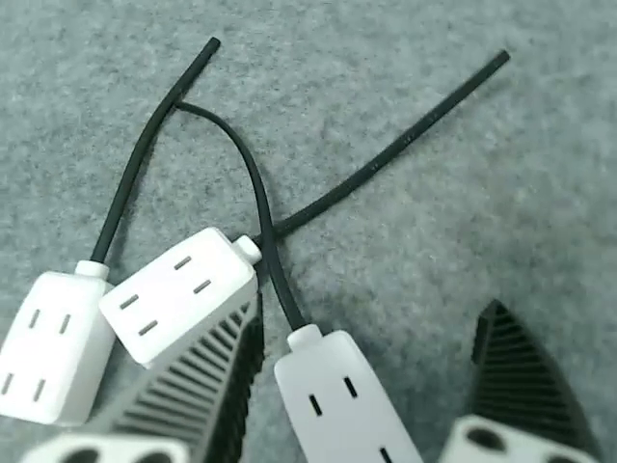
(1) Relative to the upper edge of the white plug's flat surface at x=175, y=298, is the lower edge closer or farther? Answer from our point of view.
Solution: Closer.
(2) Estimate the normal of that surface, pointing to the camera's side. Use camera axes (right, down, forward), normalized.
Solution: [0.01, -0.45, -0.89]
